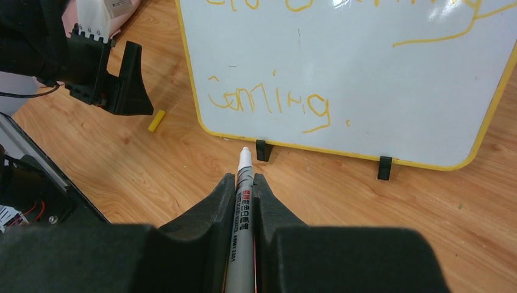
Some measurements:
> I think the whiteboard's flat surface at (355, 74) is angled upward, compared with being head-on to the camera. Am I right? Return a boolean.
False
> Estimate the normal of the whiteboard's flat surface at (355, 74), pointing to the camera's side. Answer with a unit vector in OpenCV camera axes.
x=-0.39, y=0.49, z=-0.78
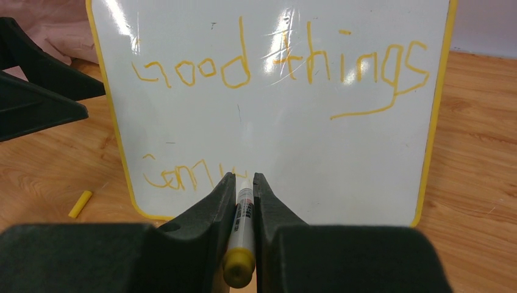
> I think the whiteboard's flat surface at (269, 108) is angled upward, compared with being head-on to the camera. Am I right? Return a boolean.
False
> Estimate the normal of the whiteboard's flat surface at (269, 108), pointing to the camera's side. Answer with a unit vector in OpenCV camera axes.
x=-0.17, y=0.34, z=-0.93
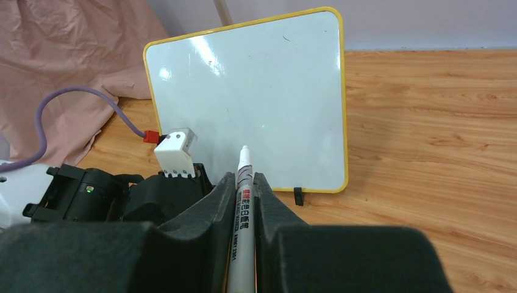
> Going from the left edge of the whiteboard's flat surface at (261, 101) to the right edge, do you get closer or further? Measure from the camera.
Closer.
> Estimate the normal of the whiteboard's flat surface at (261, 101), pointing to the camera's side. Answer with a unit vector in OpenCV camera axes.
x=-0.31, y=0.28, z=-0.91
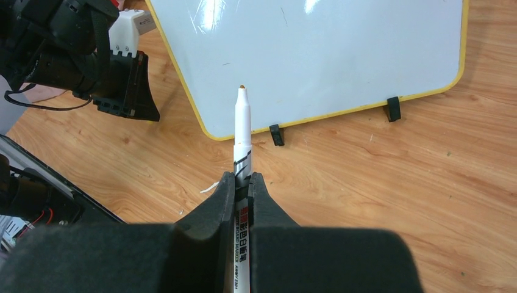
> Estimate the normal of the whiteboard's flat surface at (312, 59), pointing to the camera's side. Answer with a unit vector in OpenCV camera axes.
x=-0.12, y=0.51, z=-0.85
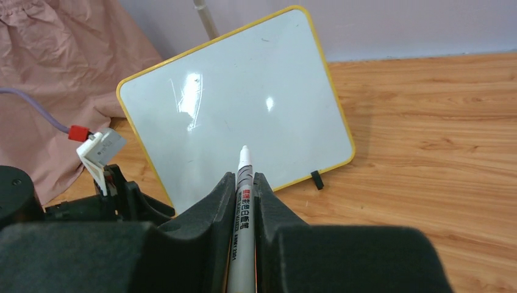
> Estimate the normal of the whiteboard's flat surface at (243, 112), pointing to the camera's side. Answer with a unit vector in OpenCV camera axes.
x=-0.01, y=0.19, z=-0.98
